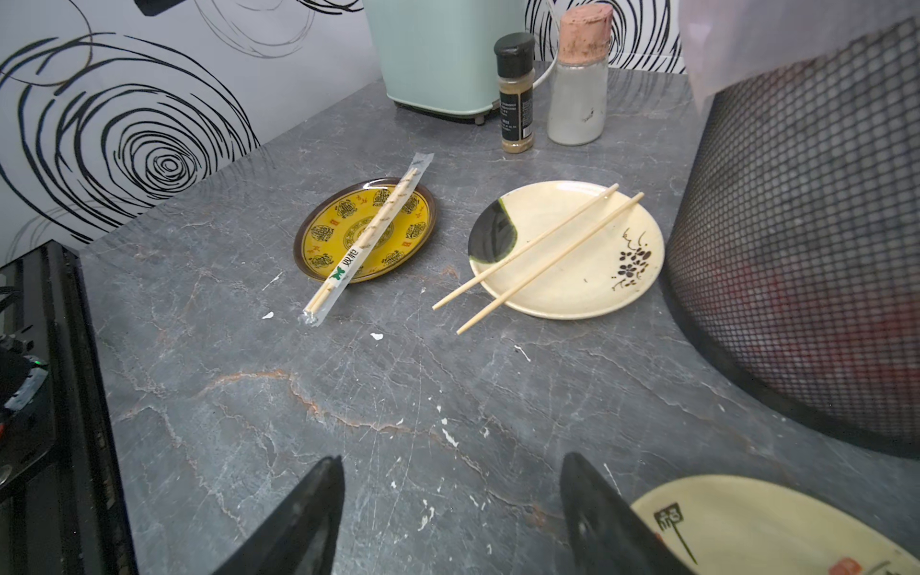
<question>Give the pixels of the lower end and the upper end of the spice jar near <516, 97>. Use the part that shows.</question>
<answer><519, 152> and <512, 33></answer>
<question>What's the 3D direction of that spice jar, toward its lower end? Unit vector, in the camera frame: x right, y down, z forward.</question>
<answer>[0.20, 0.60, 0.77]</answer>
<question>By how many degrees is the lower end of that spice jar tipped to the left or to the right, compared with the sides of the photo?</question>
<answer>right by 4°</answer>
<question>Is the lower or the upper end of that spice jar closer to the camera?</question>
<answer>upper</answer>
